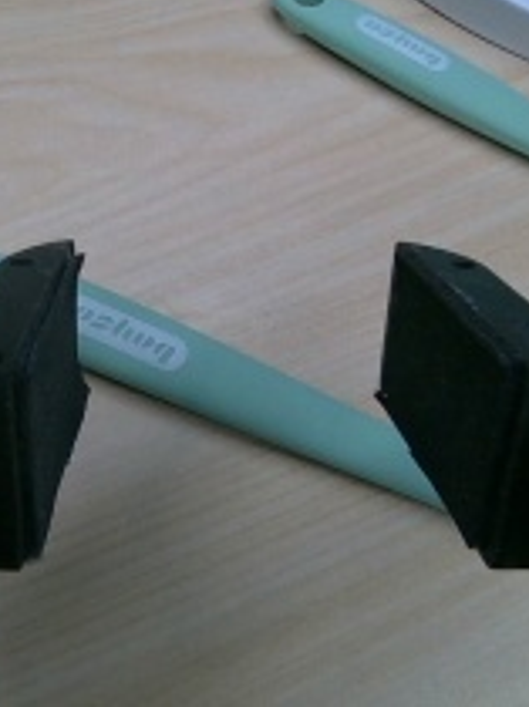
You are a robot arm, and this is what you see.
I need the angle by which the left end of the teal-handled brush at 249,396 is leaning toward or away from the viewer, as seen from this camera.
toward by 5 degrees

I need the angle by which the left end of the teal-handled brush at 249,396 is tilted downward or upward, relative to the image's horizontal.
up by 24 degrees

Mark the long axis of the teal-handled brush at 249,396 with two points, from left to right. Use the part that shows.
63,314 and 449,484

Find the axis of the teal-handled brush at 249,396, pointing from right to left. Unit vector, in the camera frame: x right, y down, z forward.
x=-0.91, y=-0.40, z=-0.08

